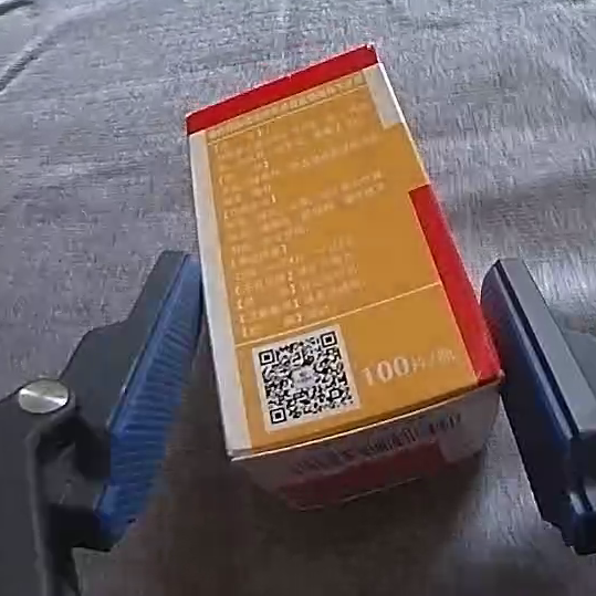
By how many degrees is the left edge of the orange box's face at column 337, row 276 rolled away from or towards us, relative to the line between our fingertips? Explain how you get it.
Normal (right, down, forward): (-0.27, -0.47, -0.84)
Line between the fingertips: (1.00, 0.01, -0.05)
Result: away from us by 14 degrees
